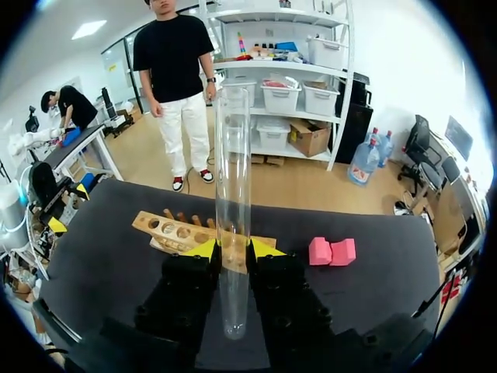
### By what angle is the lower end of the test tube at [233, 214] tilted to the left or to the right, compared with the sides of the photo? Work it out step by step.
Ends: lower [235, 339]; upper [233, 87]
Result: 0 deg

